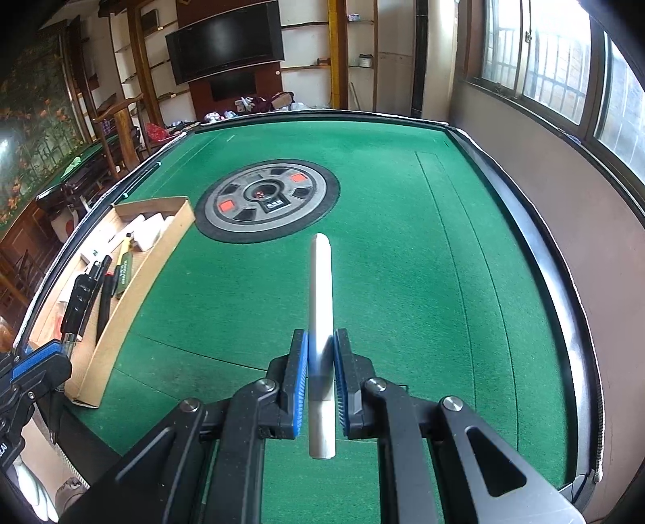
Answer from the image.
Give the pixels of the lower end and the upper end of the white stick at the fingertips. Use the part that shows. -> (320,458) and (320,233)
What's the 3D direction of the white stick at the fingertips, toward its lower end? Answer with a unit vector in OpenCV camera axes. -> (0.01, 0.83, -0.55)
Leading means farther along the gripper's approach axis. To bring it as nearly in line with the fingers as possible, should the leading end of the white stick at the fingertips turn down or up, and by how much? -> turn it 44° down
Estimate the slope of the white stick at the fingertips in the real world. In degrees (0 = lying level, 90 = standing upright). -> 8°
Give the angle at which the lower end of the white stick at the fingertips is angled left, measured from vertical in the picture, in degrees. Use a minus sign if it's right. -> 0
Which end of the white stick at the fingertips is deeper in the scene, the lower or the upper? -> the upper end
